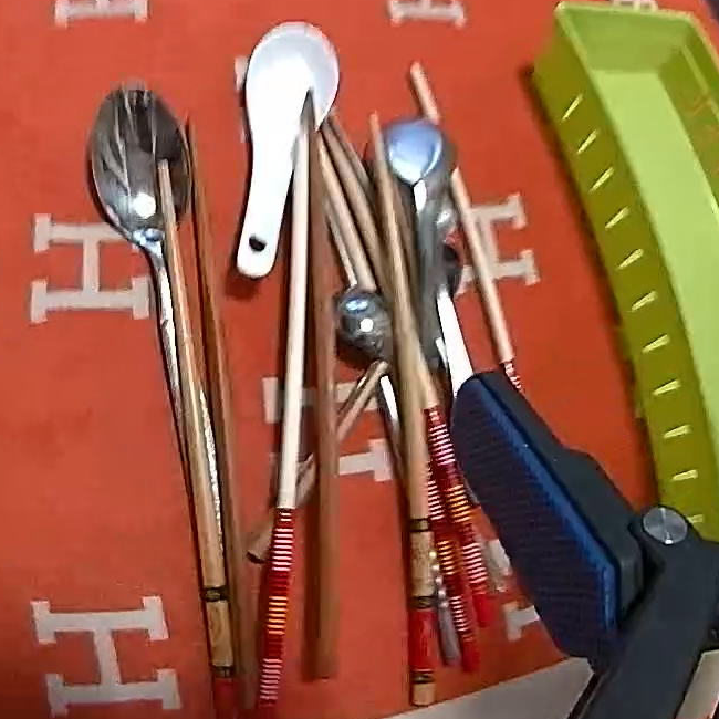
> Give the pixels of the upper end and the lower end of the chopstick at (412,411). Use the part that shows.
(372,114) and (419,706)
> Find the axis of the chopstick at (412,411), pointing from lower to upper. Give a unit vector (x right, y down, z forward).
[-0.10, -0.99, 0.10]
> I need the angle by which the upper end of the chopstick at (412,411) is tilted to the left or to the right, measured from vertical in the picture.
5 degrees to the left
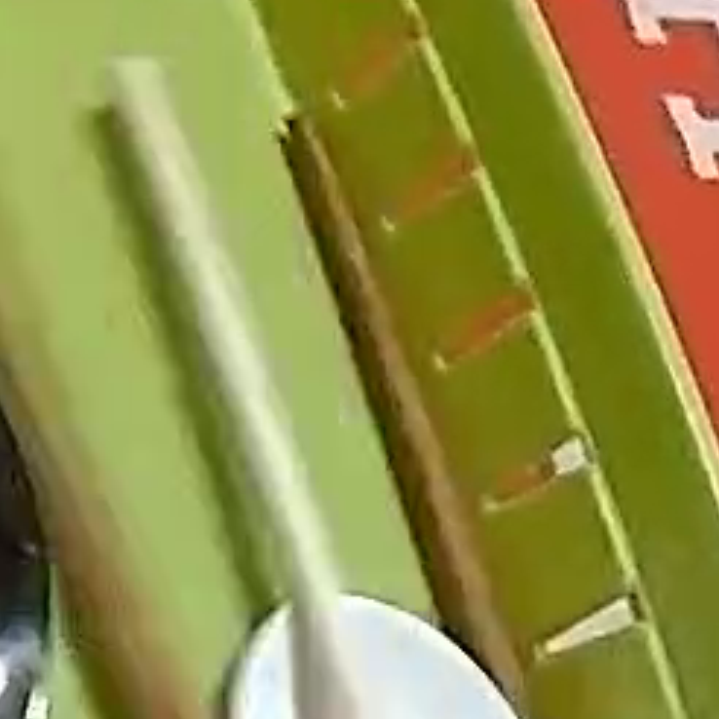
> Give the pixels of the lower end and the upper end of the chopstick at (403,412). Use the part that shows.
(507,712) and (294,114)
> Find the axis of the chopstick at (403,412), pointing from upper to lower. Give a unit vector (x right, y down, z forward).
[0.32, 0.90, -0.30]
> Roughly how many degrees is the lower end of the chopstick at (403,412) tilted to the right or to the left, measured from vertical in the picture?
20 degrees to the right
